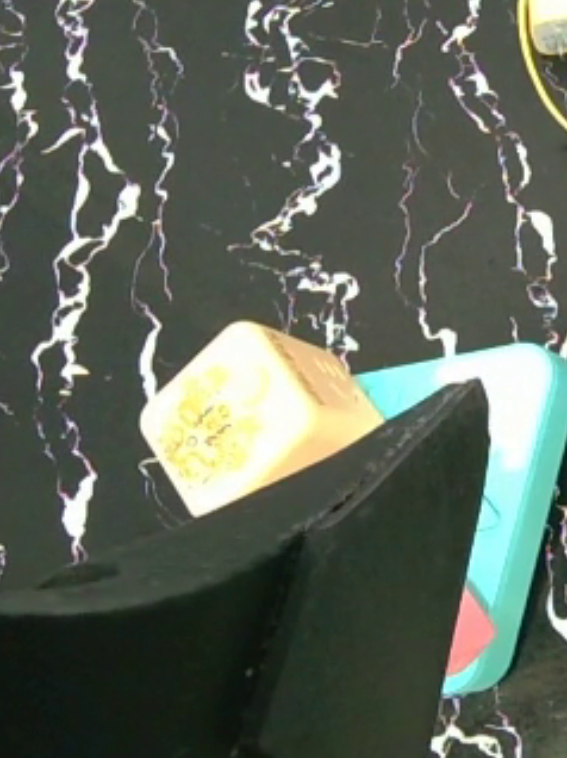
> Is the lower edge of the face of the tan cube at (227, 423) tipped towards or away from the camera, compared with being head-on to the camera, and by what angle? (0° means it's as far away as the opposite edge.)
13° towards.
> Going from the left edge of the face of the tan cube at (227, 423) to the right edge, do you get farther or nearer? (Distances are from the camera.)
Nearer.
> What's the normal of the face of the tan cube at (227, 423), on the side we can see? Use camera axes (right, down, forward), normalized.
(-0.58, -0.21, -0.79)
